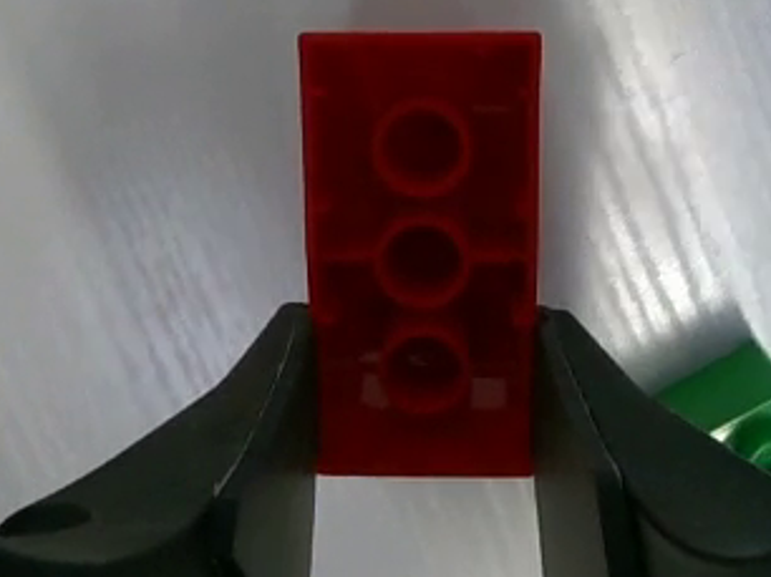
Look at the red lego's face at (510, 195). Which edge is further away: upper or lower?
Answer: The lower edge.
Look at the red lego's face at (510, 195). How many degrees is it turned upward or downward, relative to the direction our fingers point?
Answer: Upward by 37 degrees.
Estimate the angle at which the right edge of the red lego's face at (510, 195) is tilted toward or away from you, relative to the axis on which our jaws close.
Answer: 0 degrees.
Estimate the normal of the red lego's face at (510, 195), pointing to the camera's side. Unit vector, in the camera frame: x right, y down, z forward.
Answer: [-0.04, 0.30, -0.95]
